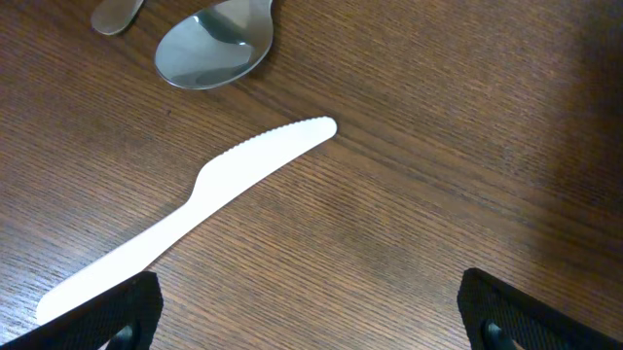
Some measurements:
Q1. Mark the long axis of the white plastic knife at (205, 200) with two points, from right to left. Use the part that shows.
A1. (326, 110) and (39, 324)

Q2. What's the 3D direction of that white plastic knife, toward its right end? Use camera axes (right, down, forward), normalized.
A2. (0.80, -0.60, 0.02)

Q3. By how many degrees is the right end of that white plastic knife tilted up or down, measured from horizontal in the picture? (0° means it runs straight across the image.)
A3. 37° up

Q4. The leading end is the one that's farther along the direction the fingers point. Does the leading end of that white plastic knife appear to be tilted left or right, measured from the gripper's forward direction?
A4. right

